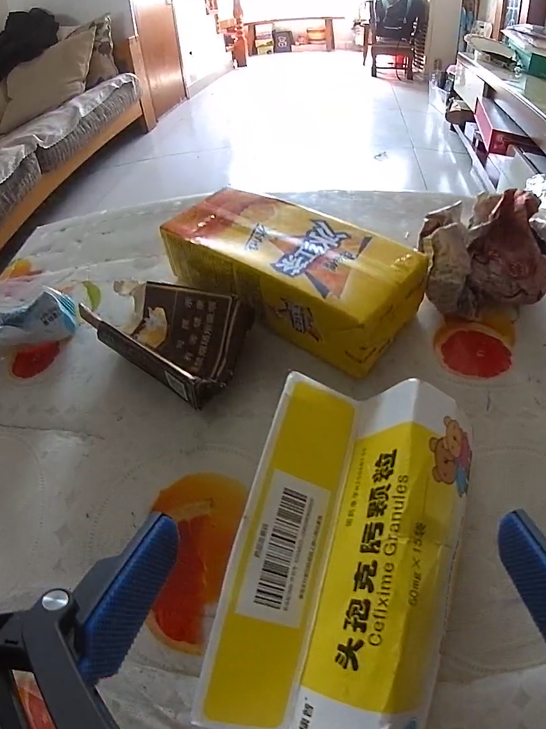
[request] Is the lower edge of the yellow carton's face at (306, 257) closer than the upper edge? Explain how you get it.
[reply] Normal (right, down, forward): [-0.13, -0.62, -0.77]
Result: Yes.
